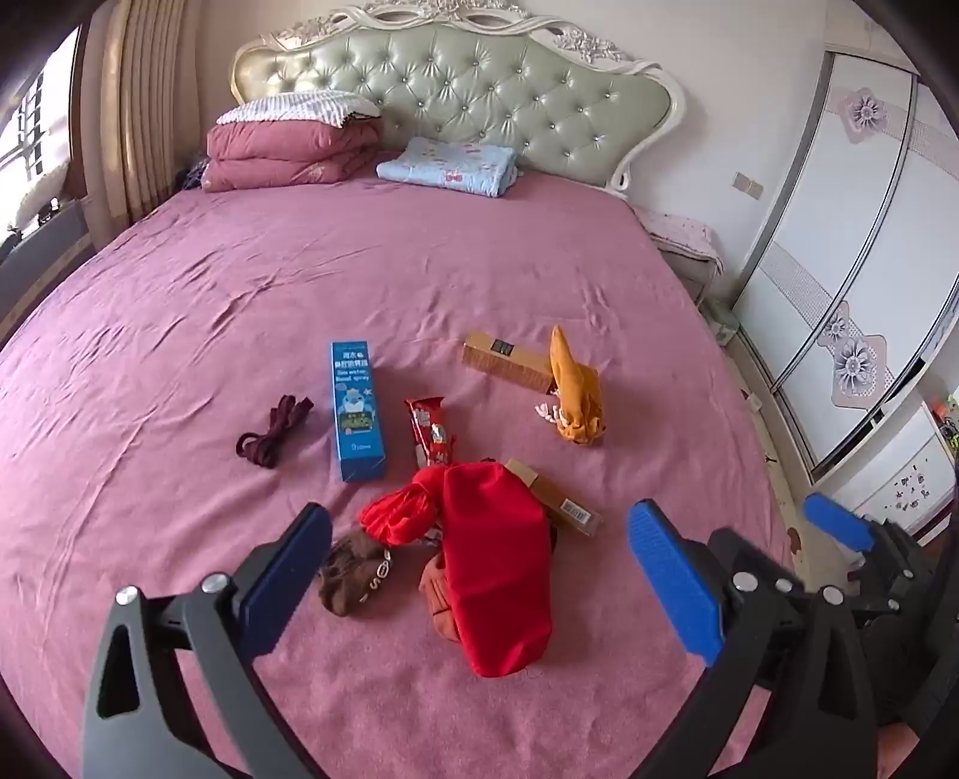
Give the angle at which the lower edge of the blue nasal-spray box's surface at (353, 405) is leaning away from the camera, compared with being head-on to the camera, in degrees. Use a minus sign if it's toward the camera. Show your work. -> Normal (right, down, forward): x=0.22, y=-0.67, z=-0.71
Result: -40
